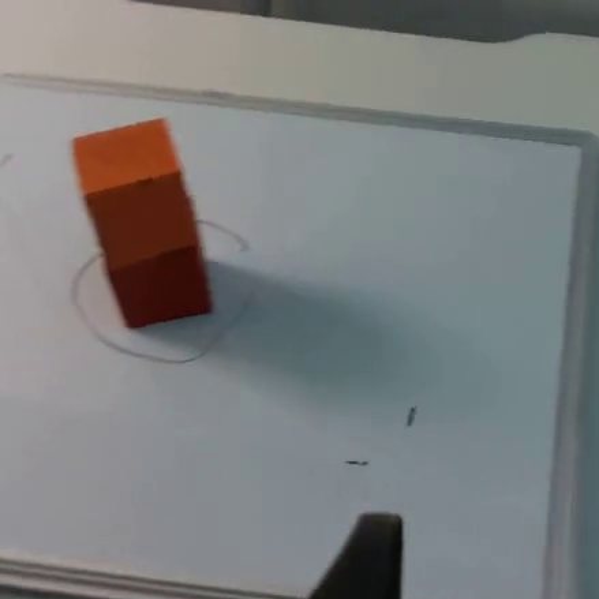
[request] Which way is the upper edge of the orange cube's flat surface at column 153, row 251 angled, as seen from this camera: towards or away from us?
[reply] Towards us
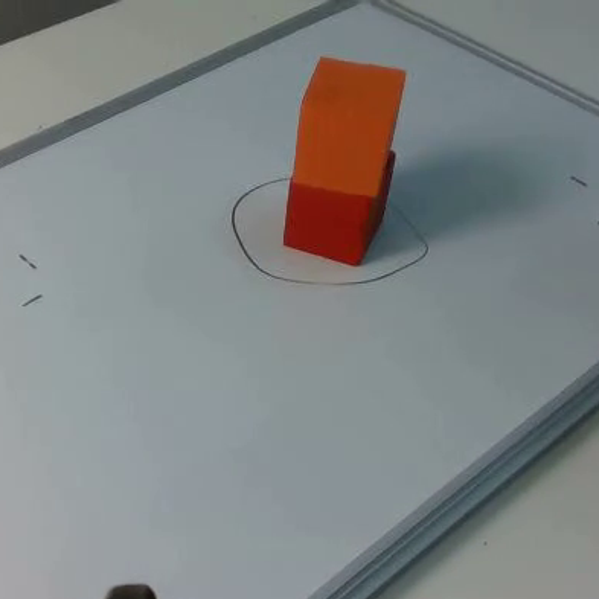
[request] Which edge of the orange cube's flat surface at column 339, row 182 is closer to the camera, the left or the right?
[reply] The right edge
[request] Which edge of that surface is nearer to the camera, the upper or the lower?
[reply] The upper edge
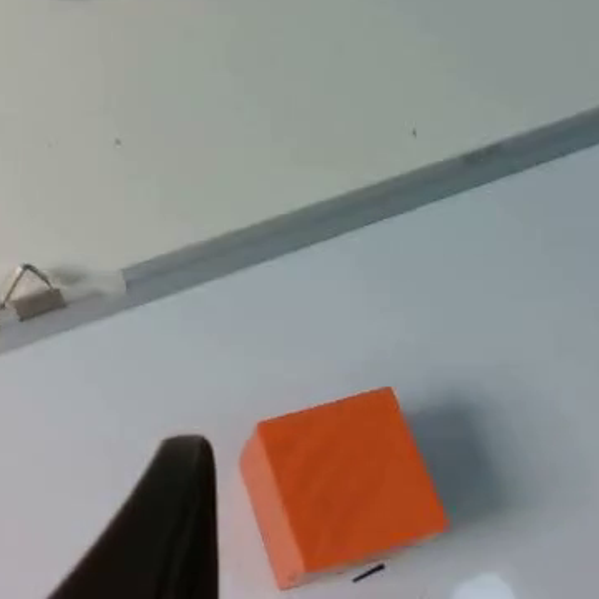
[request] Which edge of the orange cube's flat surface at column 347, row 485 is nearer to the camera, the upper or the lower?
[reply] The lower edge
